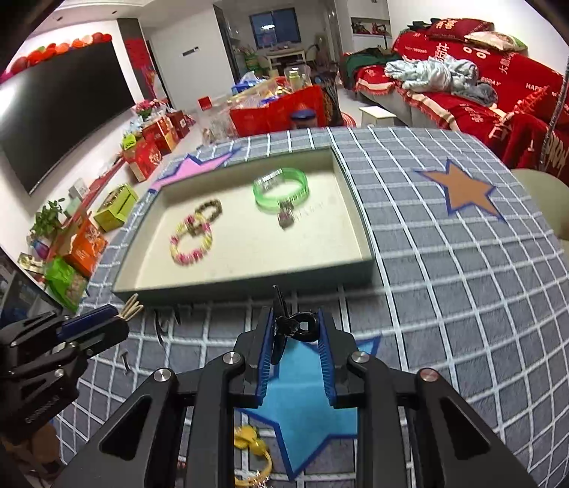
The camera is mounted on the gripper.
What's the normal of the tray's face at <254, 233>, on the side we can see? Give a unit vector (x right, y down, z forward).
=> [-0.19, -0.64, -0.74]
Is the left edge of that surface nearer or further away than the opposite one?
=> Further away
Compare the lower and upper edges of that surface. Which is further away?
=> Upper
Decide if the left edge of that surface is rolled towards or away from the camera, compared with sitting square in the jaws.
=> Away
